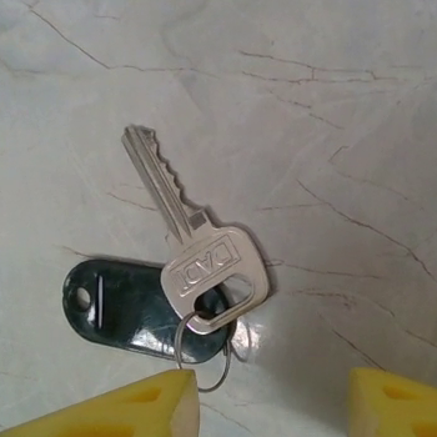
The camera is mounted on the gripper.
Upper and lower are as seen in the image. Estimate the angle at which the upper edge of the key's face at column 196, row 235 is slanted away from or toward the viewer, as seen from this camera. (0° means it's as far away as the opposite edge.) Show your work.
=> Normal (right, down, forward): (-0.43, 0.08, -0.90)
Result: toward by 7 degrees
